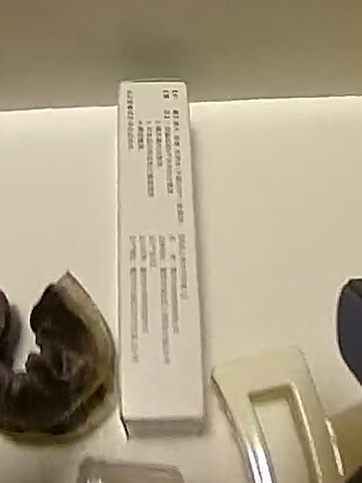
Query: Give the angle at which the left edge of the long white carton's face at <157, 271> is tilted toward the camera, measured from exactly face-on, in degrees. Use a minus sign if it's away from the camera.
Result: 1
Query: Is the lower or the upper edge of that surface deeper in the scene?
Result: the upper edge
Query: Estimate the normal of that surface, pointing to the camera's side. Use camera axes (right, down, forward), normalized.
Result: (0.05, -0.36, -0.93)
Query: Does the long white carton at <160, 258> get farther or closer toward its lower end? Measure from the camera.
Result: closer
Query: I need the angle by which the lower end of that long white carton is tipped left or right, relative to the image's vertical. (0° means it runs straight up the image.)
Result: right by 1°
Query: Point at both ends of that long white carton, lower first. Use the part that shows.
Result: <164, 436> and <155, 80>
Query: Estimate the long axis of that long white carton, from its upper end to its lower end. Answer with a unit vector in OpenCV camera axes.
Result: (0.04, 0.93, -0.36)
